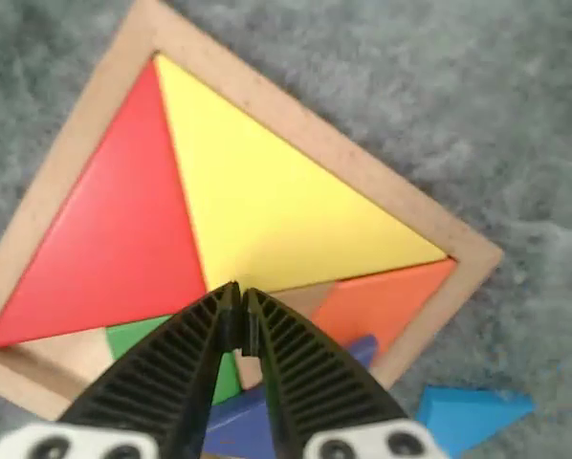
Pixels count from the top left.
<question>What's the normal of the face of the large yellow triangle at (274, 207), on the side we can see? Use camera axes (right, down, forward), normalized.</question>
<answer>[0.04, 0.27, -0.96]</answer>
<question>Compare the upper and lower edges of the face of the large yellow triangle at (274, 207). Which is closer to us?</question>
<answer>the upper edge</answer>
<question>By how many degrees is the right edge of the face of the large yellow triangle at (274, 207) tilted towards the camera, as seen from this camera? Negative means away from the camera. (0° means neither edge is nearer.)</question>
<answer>-1</answer>
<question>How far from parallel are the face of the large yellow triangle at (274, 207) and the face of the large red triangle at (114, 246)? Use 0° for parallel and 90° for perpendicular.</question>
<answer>1 degree</answer>
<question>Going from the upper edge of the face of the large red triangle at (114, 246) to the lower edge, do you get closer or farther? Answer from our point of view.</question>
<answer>farther</answer>
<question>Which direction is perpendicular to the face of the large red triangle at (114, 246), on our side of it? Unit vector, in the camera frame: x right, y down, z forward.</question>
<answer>[0.05, 0.27, -0.96]</answer>
